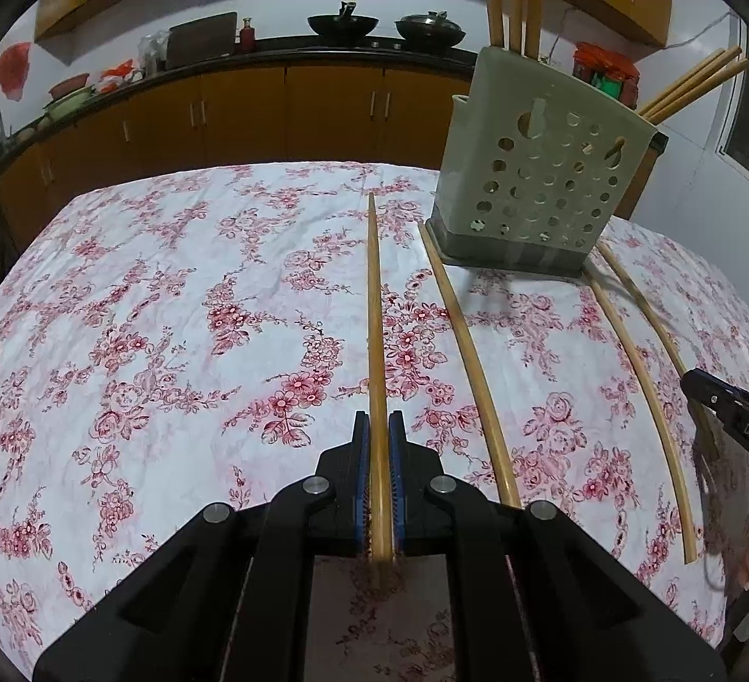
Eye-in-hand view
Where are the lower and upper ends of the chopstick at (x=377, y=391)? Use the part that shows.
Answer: (x=383, y=586) and (x=372, y=193)
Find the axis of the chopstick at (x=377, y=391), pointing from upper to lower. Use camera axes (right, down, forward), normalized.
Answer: x=0.02, y=0.72, z=-0.69
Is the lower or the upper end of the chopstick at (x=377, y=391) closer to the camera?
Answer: lower
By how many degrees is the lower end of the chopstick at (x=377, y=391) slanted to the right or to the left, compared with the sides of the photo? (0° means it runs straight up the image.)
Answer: 2° right
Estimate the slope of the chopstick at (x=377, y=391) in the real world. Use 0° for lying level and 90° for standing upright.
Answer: 6°
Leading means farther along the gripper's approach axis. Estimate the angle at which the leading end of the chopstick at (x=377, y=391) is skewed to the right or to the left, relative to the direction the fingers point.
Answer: 2° left
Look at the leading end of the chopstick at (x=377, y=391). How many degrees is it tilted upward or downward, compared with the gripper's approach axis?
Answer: 31° up
